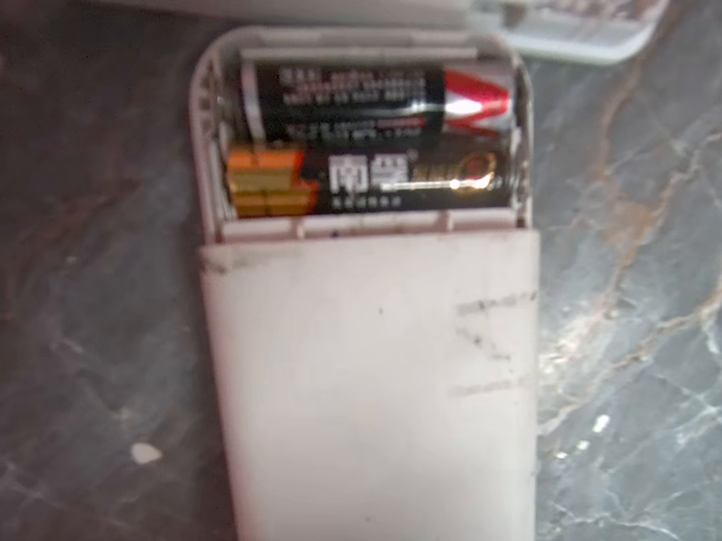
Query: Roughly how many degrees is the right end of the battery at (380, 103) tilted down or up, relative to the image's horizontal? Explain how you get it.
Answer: Ends: right (516, 101); left (242, 106)
Result: 1° up
